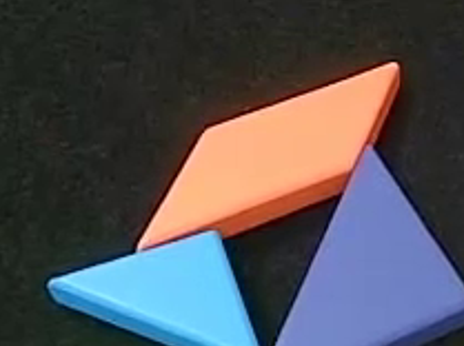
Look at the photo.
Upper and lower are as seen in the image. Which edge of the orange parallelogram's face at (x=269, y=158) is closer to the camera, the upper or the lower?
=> Lower
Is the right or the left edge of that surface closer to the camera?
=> Right
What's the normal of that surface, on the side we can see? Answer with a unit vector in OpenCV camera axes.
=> (-0.17, -0.67, -0.72)
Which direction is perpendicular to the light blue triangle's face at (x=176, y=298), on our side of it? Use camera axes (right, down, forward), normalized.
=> (-0.16, -0.61, -0.78)
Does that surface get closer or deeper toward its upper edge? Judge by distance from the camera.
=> Deeper
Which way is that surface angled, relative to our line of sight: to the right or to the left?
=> Left
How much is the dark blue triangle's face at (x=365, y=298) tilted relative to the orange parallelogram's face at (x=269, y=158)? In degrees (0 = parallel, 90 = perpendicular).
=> 6°
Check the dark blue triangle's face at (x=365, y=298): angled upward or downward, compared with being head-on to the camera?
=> Up
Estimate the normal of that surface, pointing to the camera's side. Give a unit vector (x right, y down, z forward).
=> (-0.13, -0.60, -0.79)
